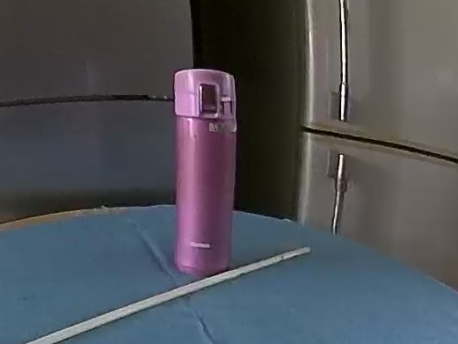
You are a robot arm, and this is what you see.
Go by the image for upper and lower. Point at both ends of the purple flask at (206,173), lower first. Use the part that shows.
(205,279) and (200,69)

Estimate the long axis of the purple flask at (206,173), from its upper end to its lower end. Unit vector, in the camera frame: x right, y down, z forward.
(-0.04, 0.97, 0.25)

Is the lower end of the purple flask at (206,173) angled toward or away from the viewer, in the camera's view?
away

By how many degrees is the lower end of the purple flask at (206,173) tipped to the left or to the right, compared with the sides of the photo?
1° right

